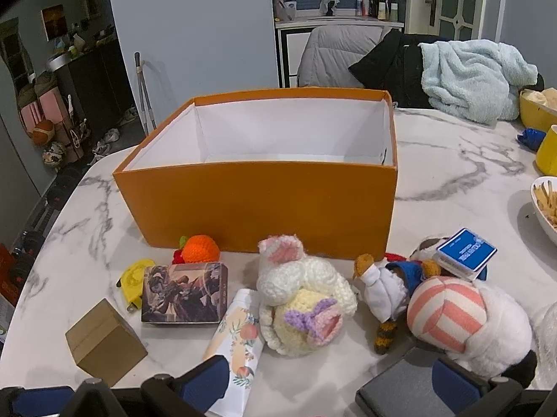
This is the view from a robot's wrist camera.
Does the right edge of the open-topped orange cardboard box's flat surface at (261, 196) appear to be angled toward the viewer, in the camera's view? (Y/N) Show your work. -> Normal (right, down, forward): x=-0.23, y=0.61, z=-0.76
Result: Y
